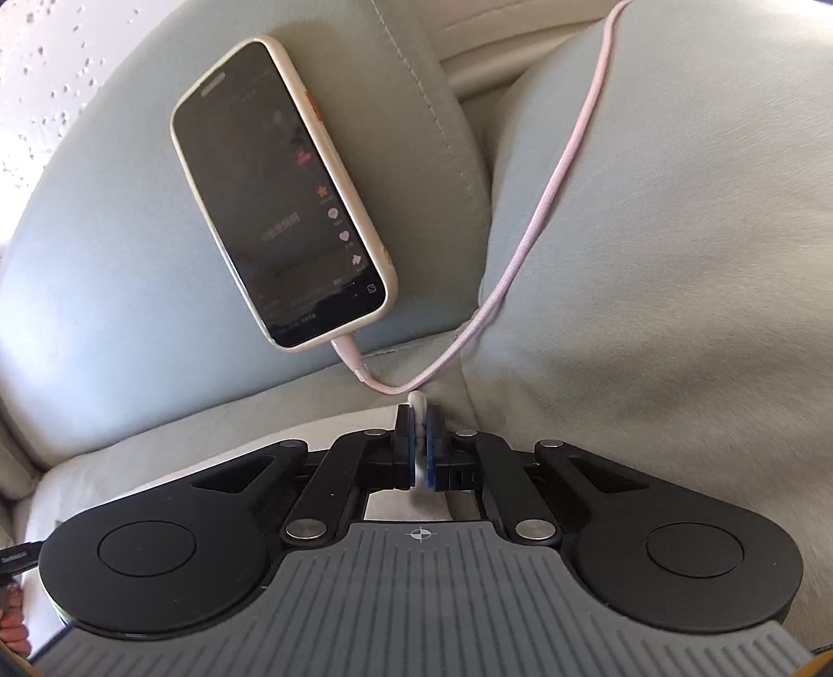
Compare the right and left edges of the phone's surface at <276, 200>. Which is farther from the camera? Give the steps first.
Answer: Normal (right, down, forward): x=-0.23, y=0.39, z=-0.89
Result: left
